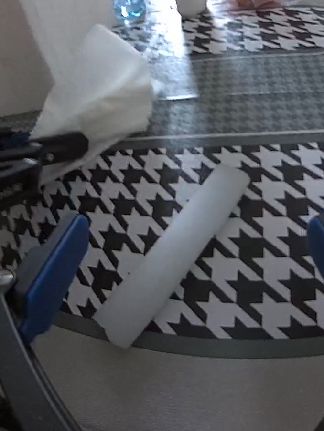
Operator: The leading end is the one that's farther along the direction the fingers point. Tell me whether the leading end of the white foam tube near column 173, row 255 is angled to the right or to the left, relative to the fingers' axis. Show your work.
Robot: Ends: upper column 238, row 168; lower column 104, row 336
Axis, lower to upper (right, down, forward): x=0.62, y=-0.73, z=0.28
Fingers: x=0.11, y=-0.51, z=0.86
Result: right
